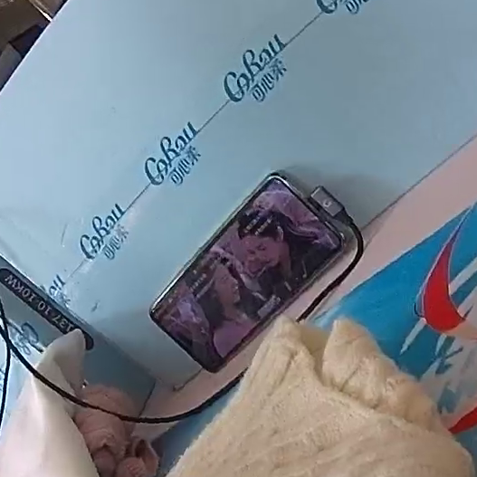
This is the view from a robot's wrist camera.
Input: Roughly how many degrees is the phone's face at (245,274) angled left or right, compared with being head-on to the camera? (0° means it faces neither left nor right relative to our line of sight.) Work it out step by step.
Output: Normal (right, down, forward): [-0.28, 0.29, -0.91]
Result: 17 degrees left.
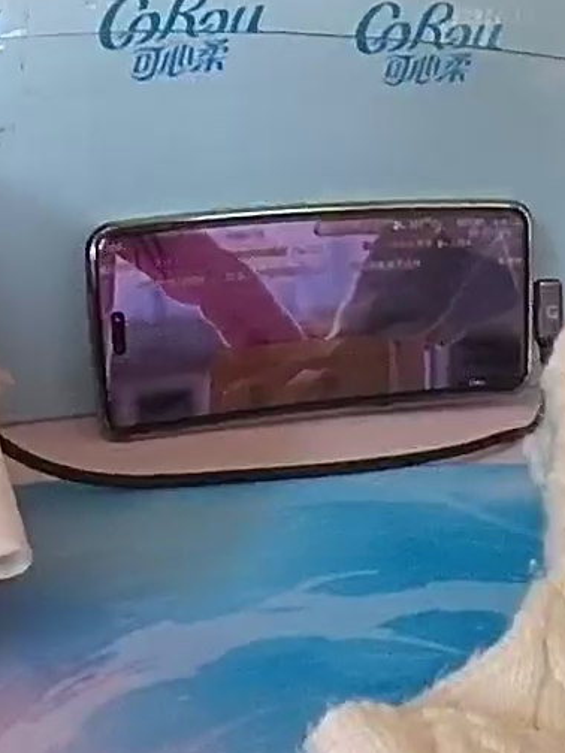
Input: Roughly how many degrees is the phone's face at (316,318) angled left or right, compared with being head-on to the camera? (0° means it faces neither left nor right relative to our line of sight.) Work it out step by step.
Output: Normal (right, down, forward): [0.28, 0.11, -0.95]
Result: 18 degrees right.
